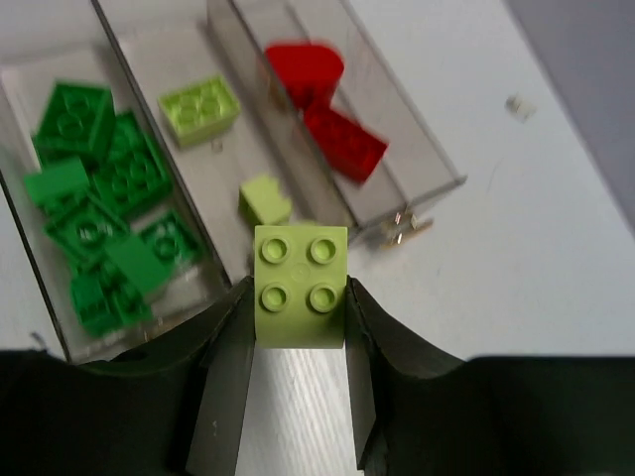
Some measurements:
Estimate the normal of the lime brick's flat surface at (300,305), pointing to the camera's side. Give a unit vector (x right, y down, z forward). (0.07, 0.08, -0.99)
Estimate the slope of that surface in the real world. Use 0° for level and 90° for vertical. 24 degrees
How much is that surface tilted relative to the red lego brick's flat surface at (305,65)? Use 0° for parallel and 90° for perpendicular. 24 degrees
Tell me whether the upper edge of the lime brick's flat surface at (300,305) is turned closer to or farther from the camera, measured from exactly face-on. closer
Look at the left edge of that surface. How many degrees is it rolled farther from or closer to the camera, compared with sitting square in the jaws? 4 degrees closer
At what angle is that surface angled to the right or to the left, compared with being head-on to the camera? 1 degree right
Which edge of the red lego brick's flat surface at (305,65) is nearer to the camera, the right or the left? left
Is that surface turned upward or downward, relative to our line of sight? up
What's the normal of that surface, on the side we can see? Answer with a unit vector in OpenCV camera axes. (0.22, -0.30, -0.93)
